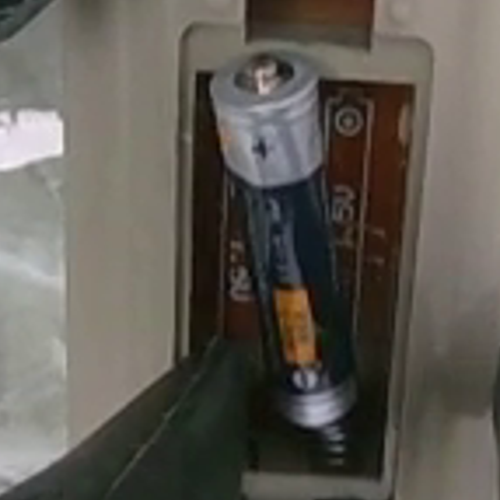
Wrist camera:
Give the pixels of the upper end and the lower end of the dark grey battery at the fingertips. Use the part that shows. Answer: (x=259, y=53) and (x=322, y=455)
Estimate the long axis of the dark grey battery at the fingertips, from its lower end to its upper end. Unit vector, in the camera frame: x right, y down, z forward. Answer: (-0.15, -0.86, -0.49)
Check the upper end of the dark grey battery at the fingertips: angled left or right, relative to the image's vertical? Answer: left
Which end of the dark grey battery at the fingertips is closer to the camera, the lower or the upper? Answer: upper
